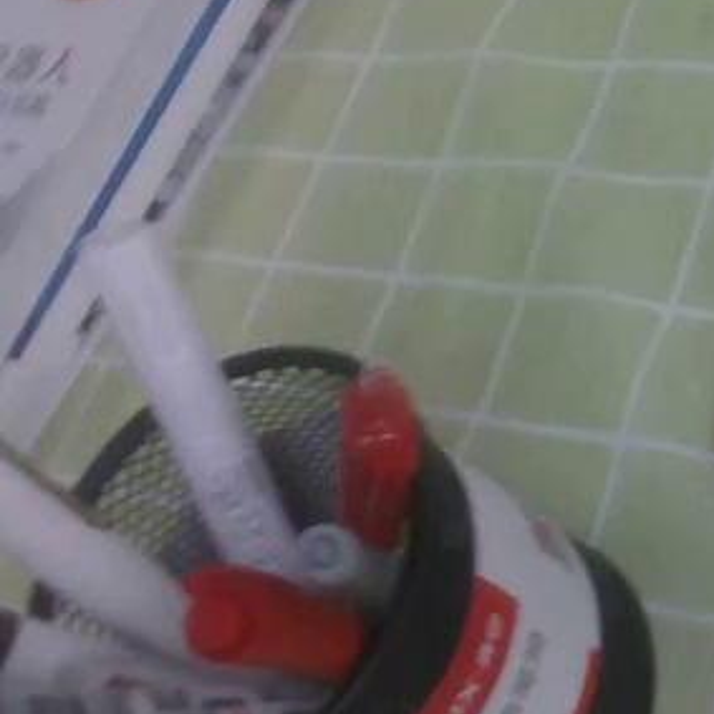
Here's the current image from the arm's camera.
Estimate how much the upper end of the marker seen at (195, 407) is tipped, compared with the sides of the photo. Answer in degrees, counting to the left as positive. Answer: 25
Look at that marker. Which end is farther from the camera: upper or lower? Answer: lower
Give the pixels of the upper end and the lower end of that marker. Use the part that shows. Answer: (112, 227) and (276, 582)
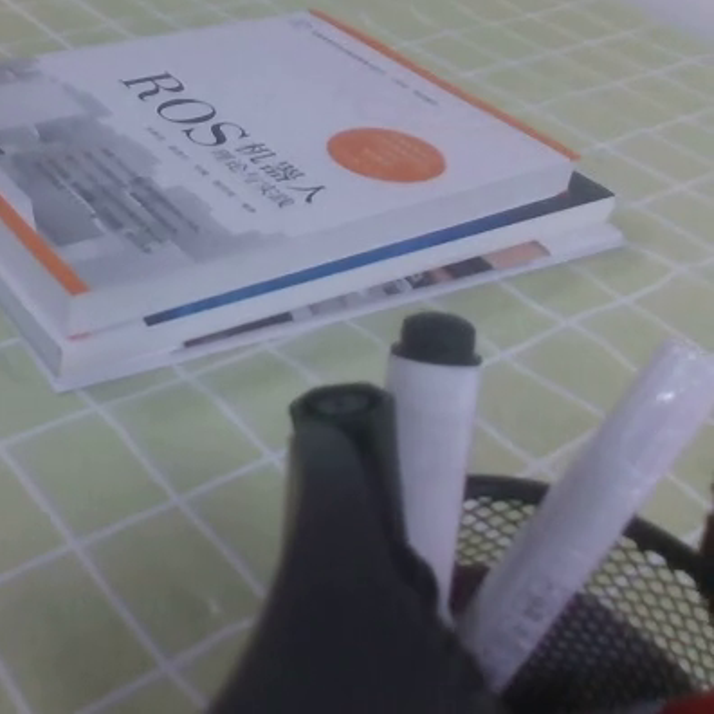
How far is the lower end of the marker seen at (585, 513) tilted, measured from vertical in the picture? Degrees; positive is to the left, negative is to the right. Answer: 37
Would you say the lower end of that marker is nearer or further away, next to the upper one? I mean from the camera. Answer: further away
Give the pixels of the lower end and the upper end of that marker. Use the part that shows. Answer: (469, 669) and (705, 352)
